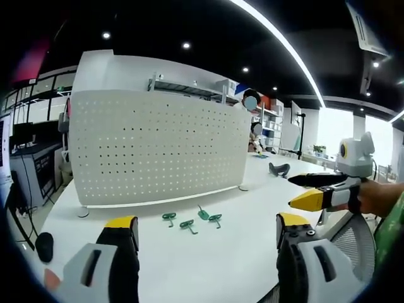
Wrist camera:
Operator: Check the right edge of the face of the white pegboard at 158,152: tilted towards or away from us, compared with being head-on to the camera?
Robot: Away from us.
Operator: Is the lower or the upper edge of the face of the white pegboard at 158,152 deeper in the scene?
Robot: The lower edge.
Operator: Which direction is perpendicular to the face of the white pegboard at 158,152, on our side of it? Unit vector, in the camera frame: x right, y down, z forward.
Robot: (0.51, 0.20, -0.84)
